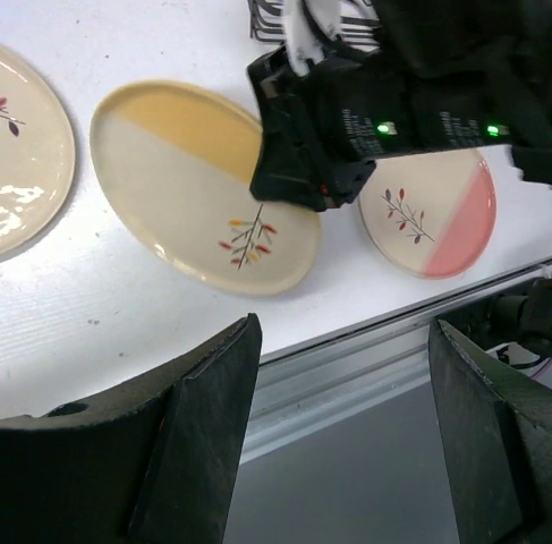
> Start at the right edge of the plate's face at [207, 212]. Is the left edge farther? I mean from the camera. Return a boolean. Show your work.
Normal (right, down, forward): x=-0.19, y=0.48, z=-0.85
Result: true
